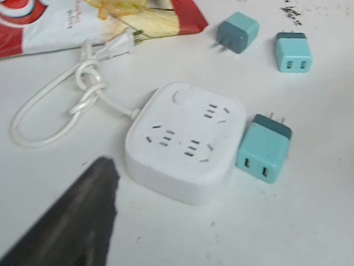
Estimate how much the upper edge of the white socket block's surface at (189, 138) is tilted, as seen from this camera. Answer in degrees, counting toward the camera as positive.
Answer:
-38
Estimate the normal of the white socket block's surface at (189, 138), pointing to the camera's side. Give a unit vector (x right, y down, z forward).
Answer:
(0.00, -0.63, -0.78)
